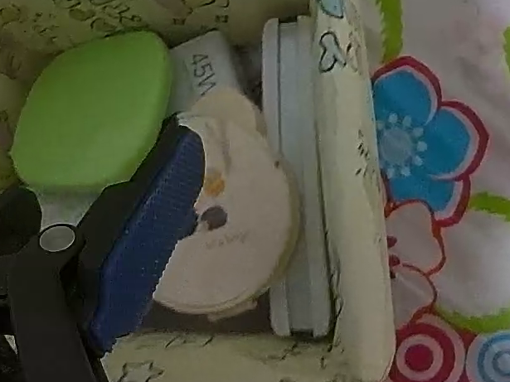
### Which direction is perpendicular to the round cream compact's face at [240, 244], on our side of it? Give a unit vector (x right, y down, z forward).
(-0.38, -0.13, -0.92)

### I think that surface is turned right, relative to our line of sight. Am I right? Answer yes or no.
no

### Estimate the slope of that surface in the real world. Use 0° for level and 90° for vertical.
5 degrees

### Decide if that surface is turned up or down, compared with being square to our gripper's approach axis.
up

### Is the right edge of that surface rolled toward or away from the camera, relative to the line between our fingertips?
toward

